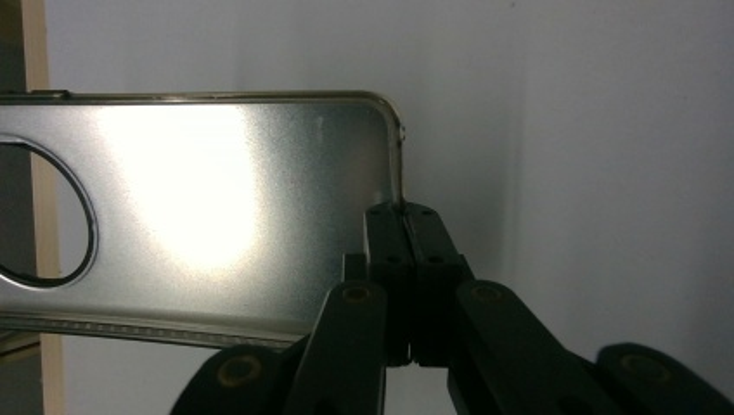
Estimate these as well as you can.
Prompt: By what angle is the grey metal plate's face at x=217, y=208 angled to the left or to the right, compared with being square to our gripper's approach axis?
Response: 10 degrees left

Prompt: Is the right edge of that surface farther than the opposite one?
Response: no

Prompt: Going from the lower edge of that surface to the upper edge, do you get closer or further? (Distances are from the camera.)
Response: closer

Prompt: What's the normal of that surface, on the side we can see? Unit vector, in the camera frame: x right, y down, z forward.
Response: (-0.17, 0.18, -0.97)

